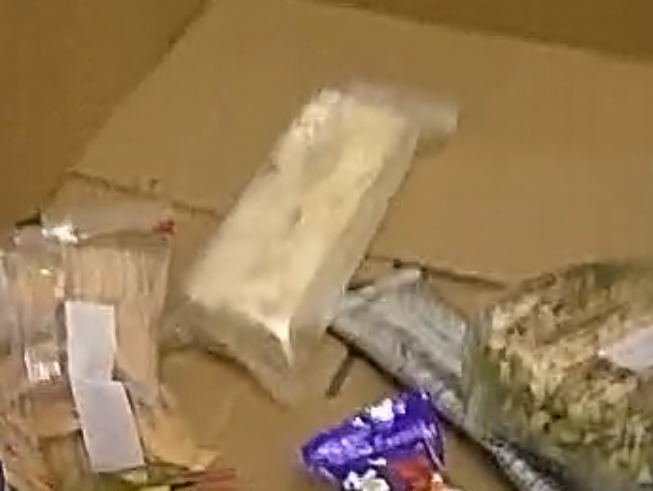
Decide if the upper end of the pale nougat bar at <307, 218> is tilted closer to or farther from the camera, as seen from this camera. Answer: Farther from the camera
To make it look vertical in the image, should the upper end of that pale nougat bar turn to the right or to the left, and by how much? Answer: Turn it to the left by 33°
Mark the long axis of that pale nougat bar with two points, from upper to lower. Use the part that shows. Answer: <403, 72> and <211, 365>
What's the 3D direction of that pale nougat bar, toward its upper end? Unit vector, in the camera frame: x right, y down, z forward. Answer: [0.43, -0.68, 0.59]
